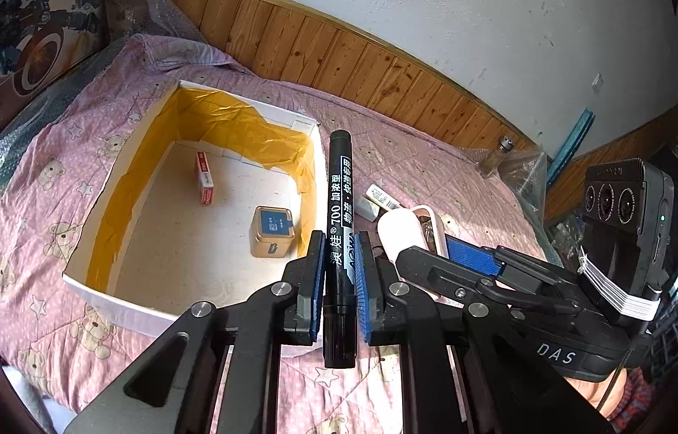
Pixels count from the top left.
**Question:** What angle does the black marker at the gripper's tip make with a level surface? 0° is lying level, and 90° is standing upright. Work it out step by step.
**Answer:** Ends: upper (340, 130); lower (339, 368)
Axis, lower to upper (right, down, forward): (0.01, -0.87, 0.49)
Up: (0.43, -0.58, -0.70)
Result: 10 degrees.

